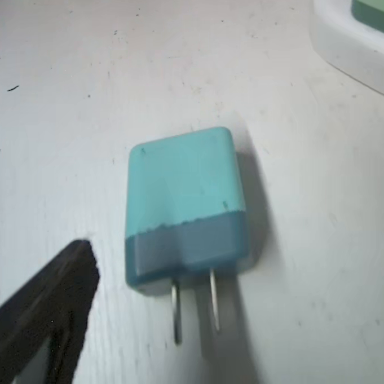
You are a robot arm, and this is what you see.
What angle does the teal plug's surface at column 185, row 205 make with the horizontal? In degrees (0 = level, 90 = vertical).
2°
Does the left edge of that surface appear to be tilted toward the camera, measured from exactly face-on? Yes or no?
no
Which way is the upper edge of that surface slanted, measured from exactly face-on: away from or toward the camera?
away
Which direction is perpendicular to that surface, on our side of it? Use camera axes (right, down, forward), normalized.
[-0.19, -0.32, -0.93]
